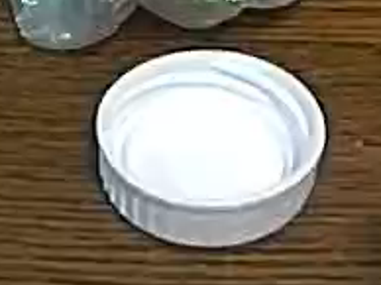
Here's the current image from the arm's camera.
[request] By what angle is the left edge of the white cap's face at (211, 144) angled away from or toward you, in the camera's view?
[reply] 2 degrees toward me
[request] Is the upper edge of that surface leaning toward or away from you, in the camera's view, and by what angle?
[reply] 43 degrees away from me
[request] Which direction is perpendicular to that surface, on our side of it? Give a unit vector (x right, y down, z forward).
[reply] (0.01, -0.69, -0.73)
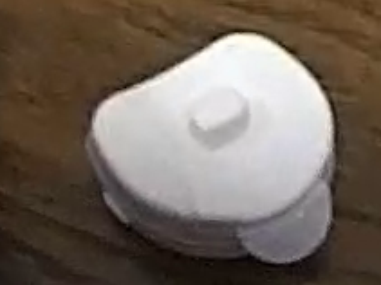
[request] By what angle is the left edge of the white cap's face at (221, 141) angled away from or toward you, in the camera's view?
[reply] 4 degrees away from me
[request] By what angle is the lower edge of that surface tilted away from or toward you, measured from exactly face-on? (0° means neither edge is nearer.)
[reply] 29 degrees toward me
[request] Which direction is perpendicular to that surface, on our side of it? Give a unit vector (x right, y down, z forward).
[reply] (-0.08, -0.48, -0.87)
